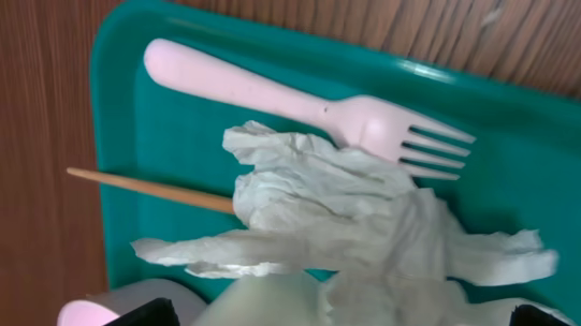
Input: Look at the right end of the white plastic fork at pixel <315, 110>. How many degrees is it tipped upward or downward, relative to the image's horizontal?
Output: downward by 17°
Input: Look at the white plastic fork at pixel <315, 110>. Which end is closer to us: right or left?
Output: the right end
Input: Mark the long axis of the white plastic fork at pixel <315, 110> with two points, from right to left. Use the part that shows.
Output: <467, 158> and <143, 57>
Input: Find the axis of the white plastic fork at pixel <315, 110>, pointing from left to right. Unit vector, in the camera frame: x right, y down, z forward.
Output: x=0.81, y=0.31, z=-0.50
